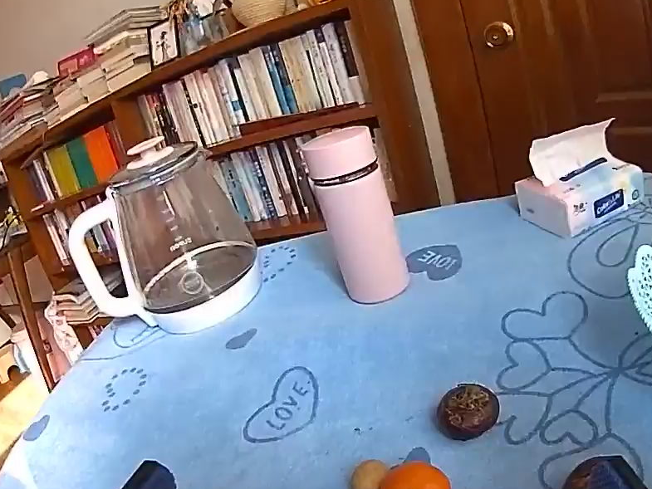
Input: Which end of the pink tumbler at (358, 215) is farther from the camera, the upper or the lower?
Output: The lower end
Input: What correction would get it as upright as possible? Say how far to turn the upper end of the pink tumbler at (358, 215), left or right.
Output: Turn it right by 2 degrees
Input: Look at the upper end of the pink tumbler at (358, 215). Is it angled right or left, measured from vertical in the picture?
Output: Left
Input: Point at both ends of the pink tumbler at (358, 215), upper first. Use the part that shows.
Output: (332, 131) and (385, 300)
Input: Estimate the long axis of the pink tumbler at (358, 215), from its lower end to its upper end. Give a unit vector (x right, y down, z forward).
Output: (-0.31, -0.88, -0.36)
